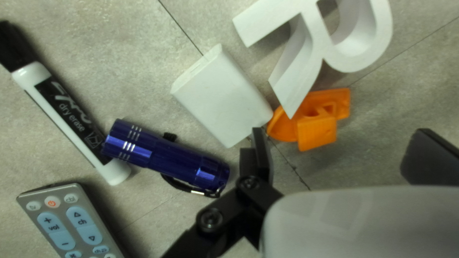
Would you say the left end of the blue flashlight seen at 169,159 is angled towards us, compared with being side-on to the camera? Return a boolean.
True
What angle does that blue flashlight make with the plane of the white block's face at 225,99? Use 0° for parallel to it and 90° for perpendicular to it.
1 degree.
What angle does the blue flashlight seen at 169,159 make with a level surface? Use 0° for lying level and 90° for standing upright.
2 degrees.
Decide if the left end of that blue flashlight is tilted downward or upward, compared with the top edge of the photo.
Up.
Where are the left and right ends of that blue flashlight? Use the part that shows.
107,135 and 227,182
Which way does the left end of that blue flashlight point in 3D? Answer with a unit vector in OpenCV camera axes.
(-0.85, -0.40, -0.35)
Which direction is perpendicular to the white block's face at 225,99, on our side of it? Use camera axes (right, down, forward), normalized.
(0.08, 0.51, -0.86)
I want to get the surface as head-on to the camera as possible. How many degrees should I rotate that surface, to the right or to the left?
Turn it 4 degrees left.
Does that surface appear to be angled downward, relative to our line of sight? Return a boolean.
True
